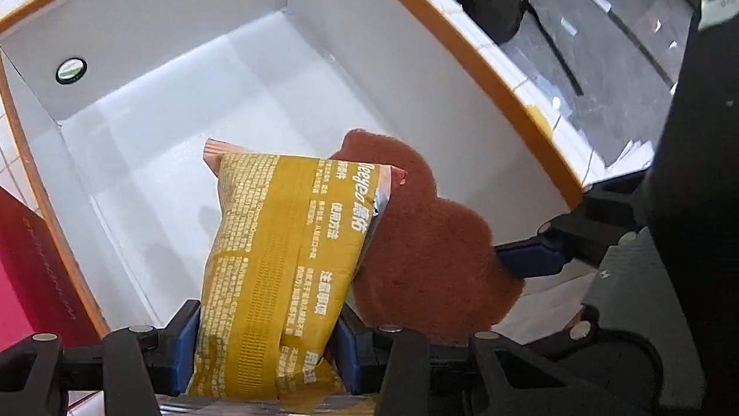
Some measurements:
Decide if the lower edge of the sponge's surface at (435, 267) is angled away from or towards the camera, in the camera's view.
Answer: towards
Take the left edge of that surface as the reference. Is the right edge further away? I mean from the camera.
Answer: yes
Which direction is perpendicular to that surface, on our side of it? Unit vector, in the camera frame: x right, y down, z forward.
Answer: [0.25, -0.35, -0.90]
